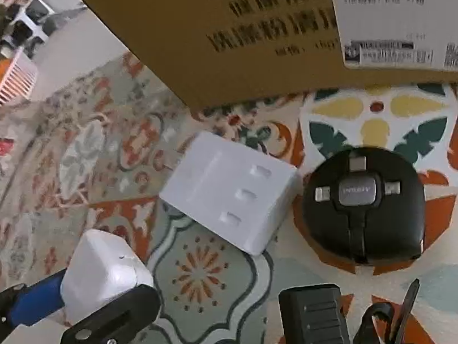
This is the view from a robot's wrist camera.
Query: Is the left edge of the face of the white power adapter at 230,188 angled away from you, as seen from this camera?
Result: yep
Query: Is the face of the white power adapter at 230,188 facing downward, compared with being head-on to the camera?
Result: nope
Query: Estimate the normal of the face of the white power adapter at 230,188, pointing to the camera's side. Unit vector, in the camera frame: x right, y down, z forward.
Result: (-0.50, -0.45, -0.74)
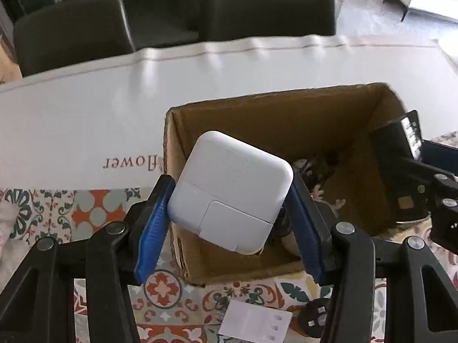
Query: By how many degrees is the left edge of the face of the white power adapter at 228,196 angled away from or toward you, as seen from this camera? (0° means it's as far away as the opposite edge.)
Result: away by 1 deg
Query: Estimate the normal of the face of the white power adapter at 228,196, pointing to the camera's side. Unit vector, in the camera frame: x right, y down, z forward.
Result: (-0.02, -0.07, -1.00)
